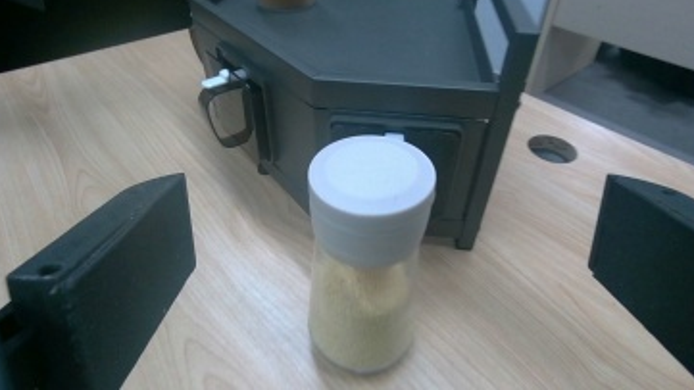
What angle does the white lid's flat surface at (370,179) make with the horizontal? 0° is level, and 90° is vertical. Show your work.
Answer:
Normal (right, down, forward): (-0.02, -0.73, -0.68)
Up: (0.01, -0.73, -0.68)
Result: 2°
